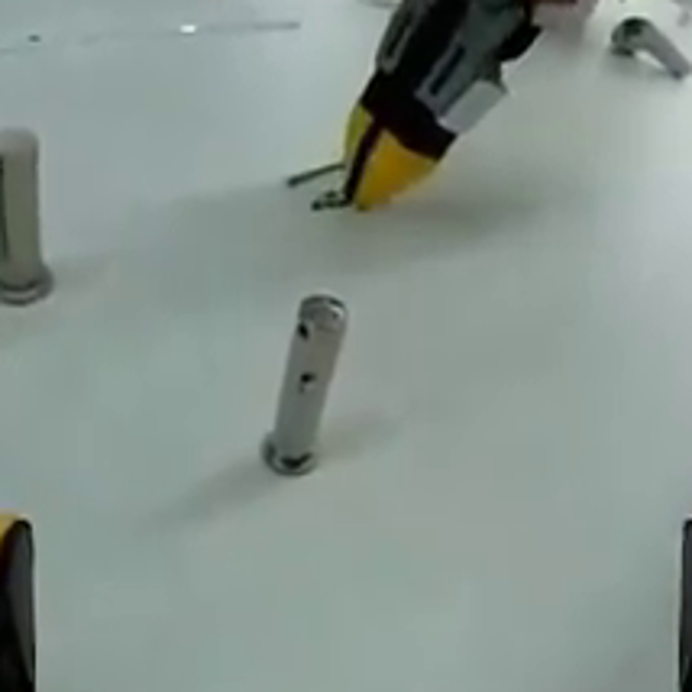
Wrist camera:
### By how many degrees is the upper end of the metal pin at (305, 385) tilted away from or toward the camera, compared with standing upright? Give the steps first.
Ends: upper (327, 297); lower (284, 474)
Axis, lower to upper (right, down, forward): x=0.20, y=-0.73, z=-0.66
Up: x=0.21, y=-0.73, z=-0.65
Result: 0 degrees

